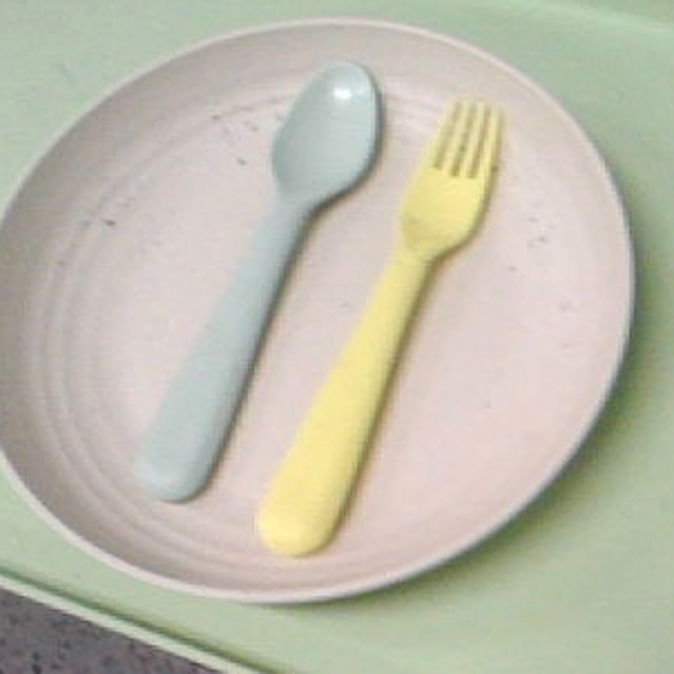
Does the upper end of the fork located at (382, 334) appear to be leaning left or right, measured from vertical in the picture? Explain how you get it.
Ends: upper (488, 104); lower (280, 553)
Result: right
